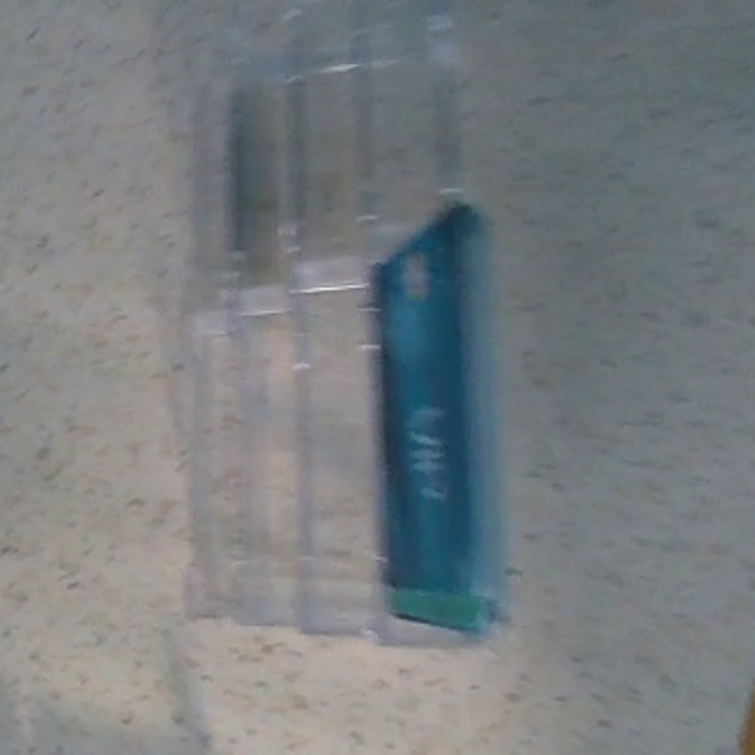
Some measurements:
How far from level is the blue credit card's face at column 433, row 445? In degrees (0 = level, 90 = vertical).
46 deg
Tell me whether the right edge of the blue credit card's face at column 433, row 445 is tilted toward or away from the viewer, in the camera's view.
toward
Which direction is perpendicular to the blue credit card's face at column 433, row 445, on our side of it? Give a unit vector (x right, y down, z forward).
[-0.83, -0.08, -0.55]
